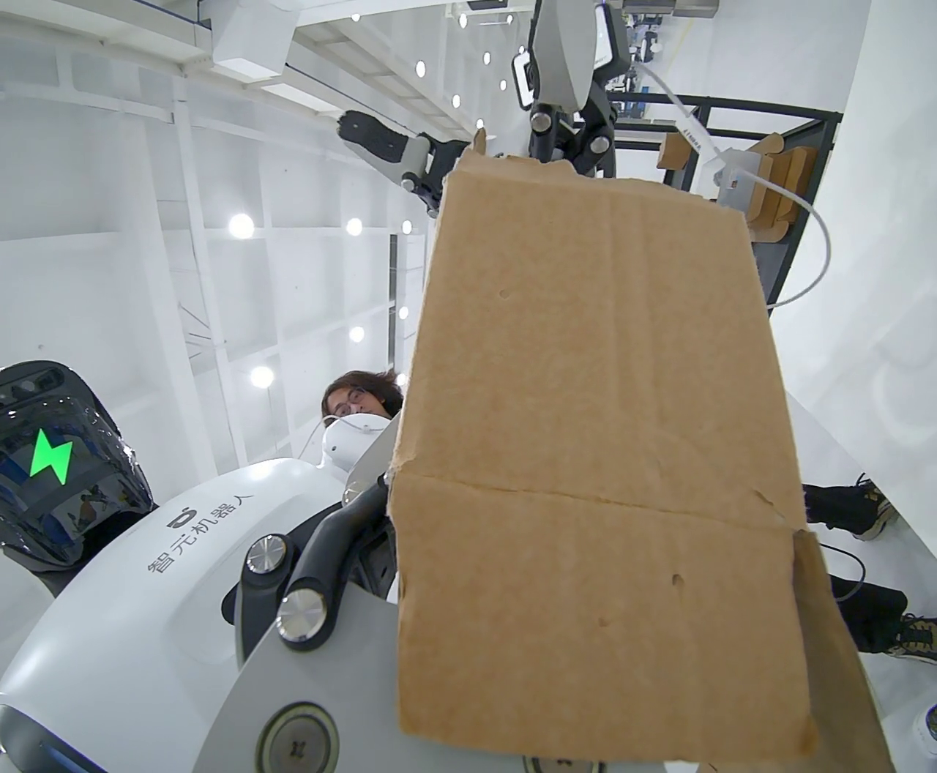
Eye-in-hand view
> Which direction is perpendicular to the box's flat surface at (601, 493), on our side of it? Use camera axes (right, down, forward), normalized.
[0.00, -0.29, -0.96]
